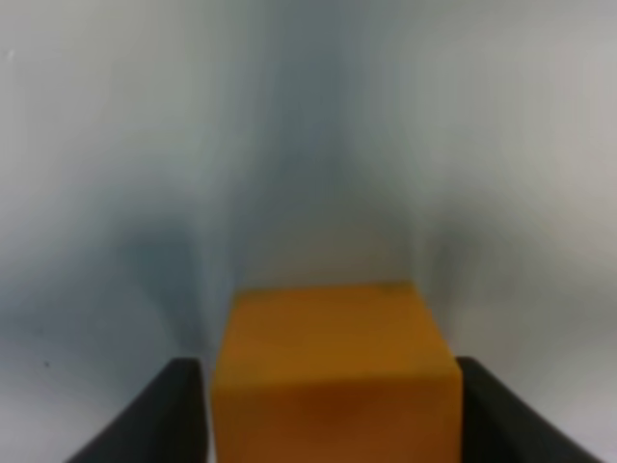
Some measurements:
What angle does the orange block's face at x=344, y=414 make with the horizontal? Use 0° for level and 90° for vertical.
10°
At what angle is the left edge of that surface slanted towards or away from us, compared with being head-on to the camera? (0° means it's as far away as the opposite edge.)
8° towards
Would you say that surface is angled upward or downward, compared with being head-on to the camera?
Down
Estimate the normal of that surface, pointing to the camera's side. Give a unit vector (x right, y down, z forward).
[0.07, 0.12, -0.99]
